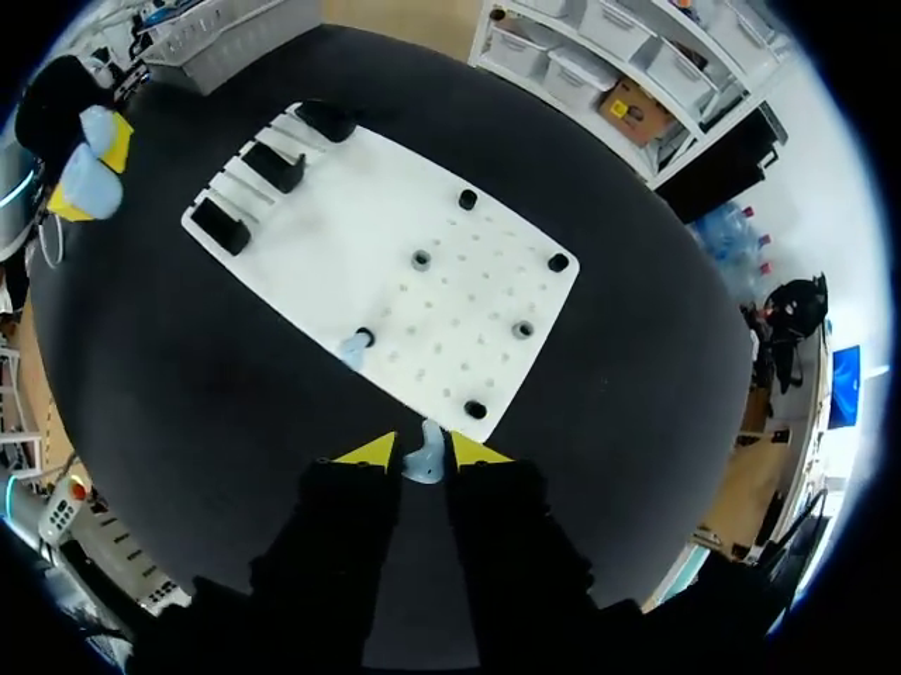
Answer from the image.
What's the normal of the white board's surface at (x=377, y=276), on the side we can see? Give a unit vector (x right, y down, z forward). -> (0.18, -0.10, -0.98)
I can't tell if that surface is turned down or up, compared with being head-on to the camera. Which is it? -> Up.
